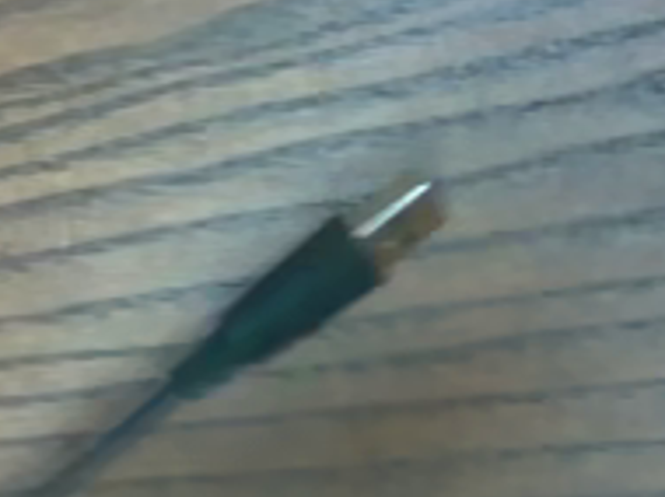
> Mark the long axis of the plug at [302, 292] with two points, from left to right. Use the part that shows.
[175, 389] and [437, 189]
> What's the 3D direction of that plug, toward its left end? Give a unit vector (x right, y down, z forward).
(-0.79, 0.61, 0.04)
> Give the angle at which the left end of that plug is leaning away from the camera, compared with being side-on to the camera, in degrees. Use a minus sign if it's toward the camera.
5
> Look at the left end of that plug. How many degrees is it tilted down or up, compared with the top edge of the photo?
down by 37°
